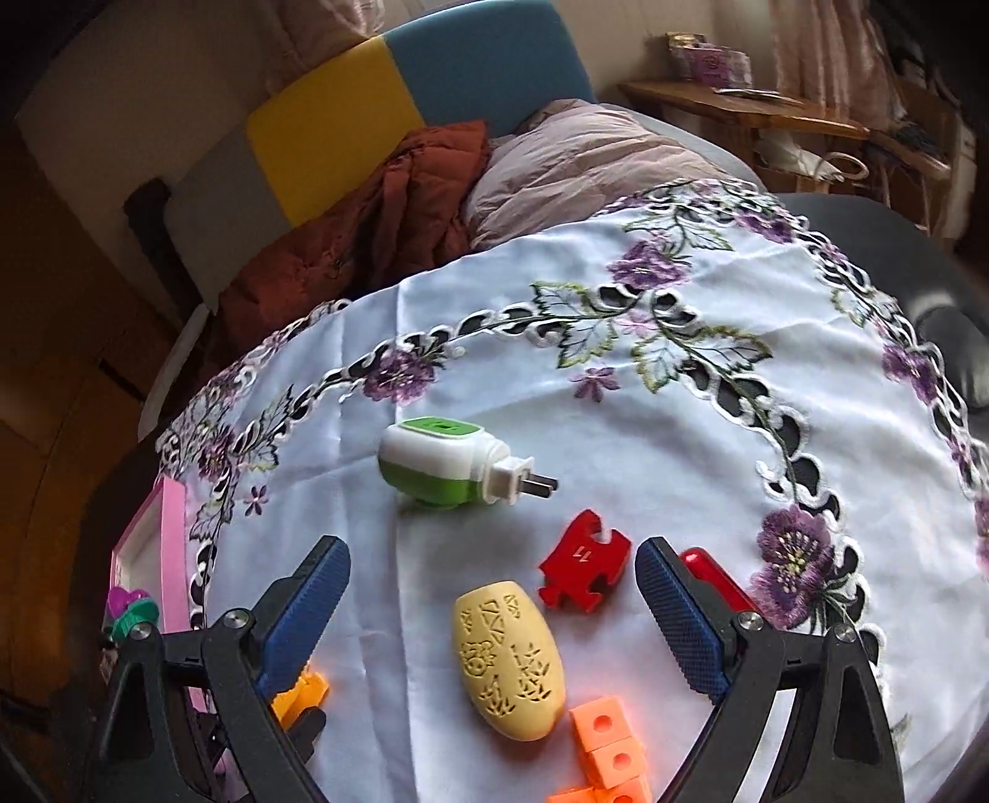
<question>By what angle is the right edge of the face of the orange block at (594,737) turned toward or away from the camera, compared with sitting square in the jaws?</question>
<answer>5 degrees toward</answer>
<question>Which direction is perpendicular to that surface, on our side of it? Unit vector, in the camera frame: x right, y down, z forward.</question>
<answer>(-0.07, -0.72, -0.69)</answer>
